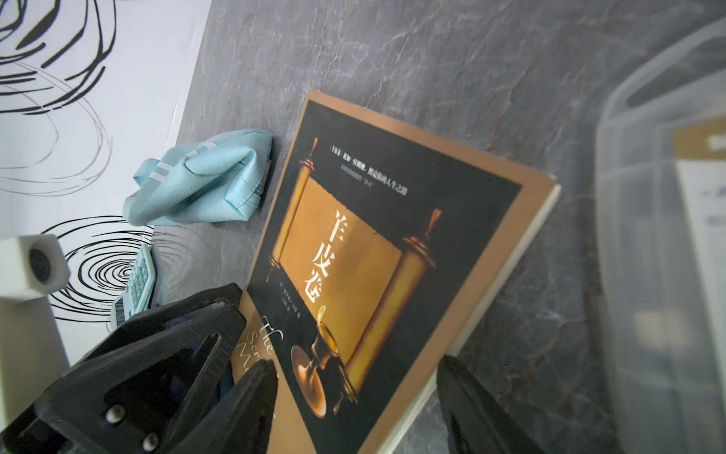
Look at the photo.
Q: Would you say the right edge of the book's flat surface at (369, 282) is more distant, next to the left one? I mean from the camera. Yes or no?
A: No
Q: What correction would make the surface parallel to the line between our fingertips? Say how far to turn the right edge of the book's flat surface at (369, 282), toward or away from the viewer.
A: Turn it away from the viewer by 45 deg
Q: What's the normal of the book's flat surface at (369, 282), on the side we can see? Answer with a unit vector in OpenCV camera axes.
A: x=-0.67, y=-0.11, z=-0.73
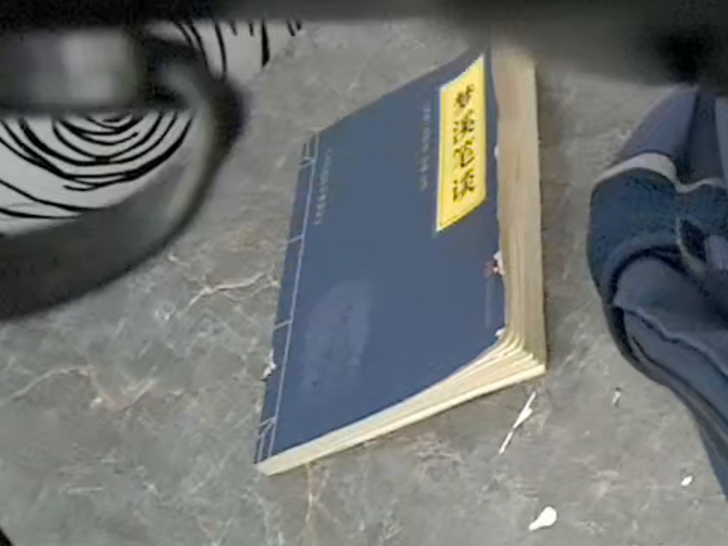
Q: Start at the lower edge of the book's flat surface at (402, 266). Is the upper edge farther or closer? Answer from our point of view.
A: Farther
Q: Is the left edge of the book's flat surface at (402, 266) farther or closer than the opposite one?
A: Farther
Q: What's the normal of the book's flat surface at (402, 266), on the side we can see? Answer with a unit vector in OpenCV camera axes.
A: x=-0.67, y=-0.52, z=-0.54
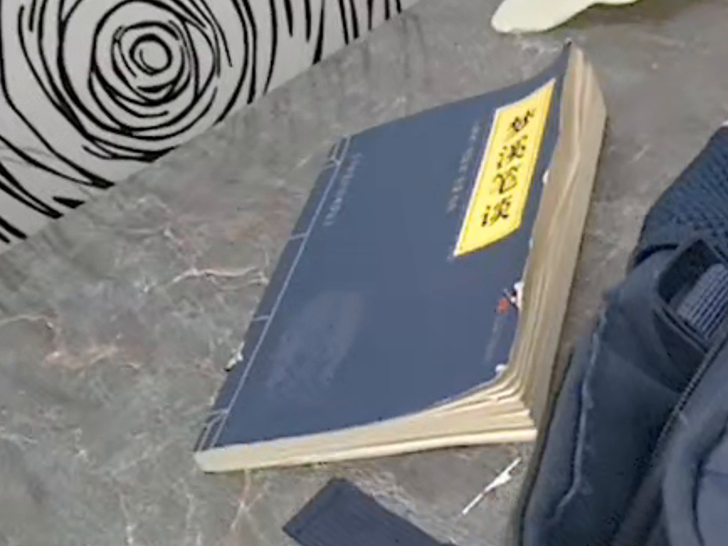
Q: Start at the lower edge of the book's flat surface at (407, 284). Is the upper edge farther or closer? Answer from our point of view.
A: Farther
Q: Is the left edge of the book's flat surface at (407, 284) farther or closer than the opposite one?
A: Farther
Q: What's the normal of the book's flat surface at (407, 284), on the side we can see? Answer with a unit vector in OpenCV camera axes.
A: x=-0.50, y=-0.73, z=-0.46
